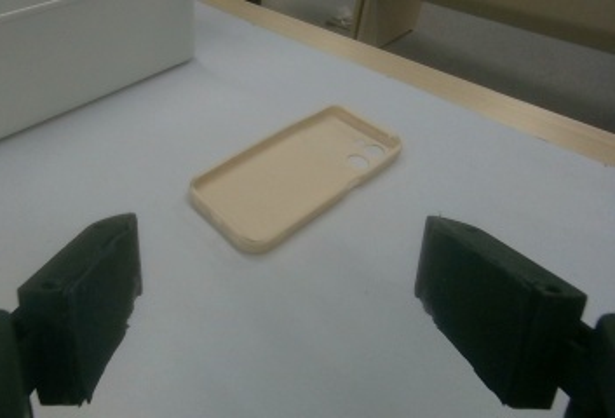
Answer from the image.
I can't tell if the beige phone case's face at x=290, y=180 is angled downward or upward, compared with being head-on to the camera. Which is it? upward
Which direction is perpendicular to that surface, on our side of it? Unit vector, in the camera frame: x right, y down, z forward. (0.12, -0.67, -0.74)
